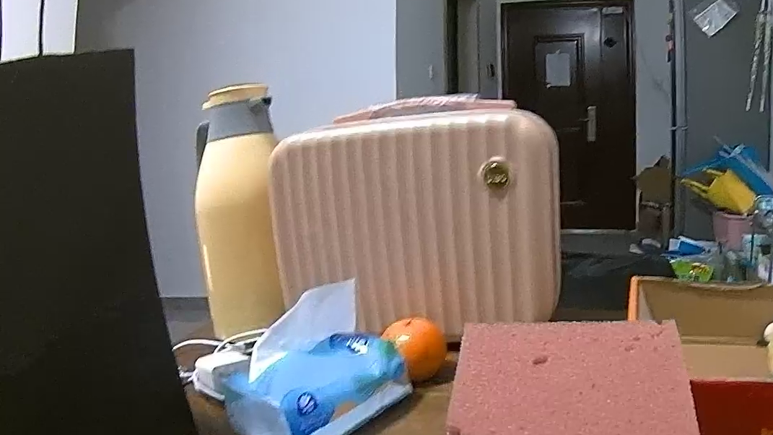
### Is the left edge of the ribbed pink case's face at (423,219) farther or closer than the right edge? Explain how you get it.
Normal (right, down, forward): [-0.37, 0.17, -0.91]
Result: farther

